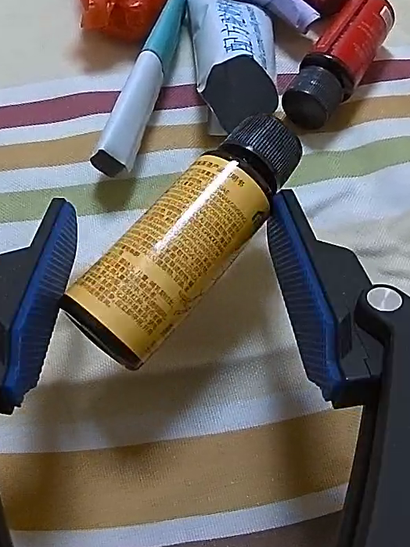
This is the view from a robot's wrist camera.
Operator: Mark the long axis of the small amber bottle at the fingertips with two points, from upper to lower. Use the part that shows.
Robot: (281, 122) and (94, 342)
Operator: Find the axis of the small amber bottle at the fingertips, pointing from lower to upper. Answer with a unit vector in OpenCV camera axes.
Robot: (0.59, -0.75, 0.31)
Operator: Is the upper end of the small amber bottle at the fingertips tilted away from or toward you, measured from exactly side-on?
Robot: away from me
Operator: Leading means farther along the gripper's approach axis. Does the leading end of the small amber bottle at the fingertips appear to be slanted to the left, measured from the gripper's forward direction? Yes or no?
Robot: no
